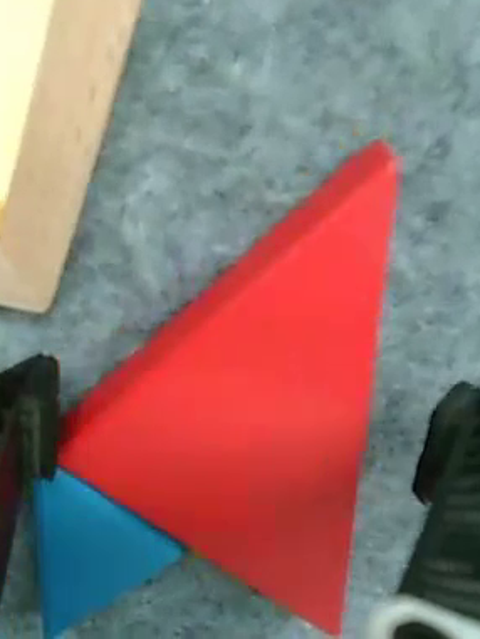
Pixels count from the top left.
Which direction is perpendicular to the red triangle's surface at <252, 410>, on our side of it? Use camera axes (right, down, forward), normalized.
x=0.18, y=0.47, z=-0.87
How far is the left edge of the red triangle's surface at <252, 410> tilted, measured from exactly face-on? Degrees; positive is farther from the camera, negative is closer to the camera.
-13
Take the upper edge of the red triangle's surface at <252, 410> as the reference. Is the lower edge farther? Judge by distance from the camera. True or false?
true
